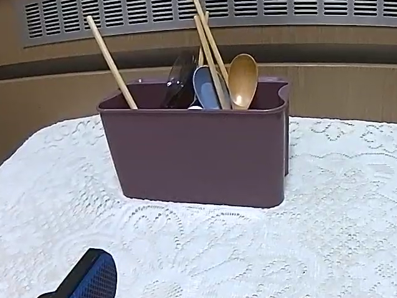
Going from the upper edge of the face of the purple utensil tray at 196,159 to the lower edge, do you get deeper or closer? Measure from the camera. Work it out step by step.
Normal (right, down, forward): [-0.28, 0.49, -0.83]
Result: deeper
